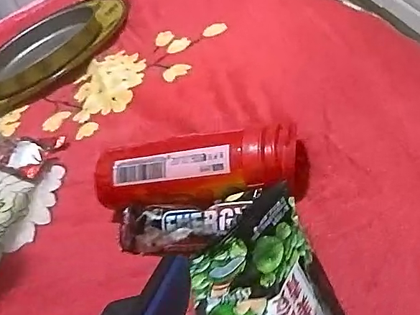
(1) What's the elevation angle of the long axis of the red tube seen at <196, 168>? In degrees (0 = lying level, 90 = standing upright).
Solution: 1°
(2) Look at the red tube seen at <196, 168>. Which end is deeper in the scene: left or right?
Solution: the left end
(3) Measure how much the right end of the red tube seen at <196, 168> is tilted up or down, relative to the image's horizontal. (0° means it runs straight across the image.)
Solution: up by 8°
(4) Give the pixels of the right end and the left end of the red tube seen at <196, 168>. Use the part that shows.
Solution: <299, 153> and <94, 182>
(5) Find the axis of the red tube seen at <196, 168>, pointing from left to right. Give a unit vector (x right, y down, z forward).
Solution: (0.94, -0.14, -0.32)
